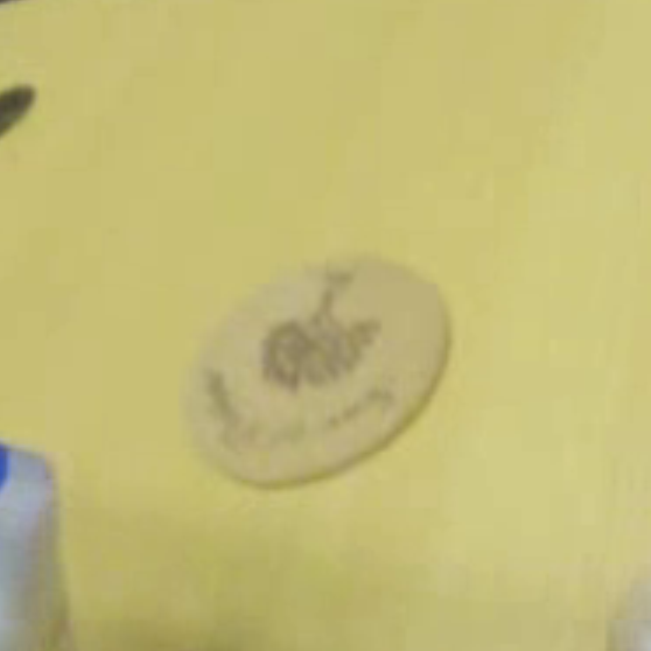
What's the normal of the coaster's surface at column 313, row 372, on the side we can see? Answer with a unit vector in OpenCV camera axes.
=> (-0.37, -0.61, -0.70)
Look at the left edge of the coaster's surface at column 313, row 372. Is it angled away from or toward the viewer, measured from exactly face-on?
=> Away.
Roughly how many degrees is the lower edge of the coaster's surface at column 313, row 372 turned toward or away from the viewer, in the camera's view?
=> Toward by 39 deg.
